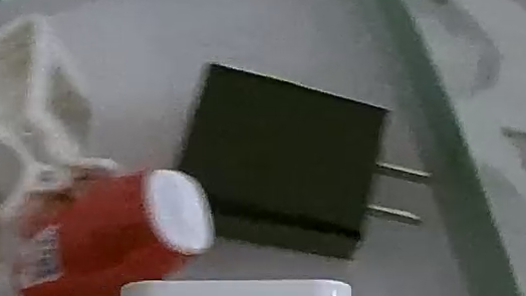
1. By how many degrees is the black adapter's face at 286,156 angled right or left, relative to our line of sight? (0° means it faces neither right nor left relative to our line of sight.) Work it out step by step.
Normal (right, down, forward): (0.01, -0.34, -0.94)
Result: right by 3°
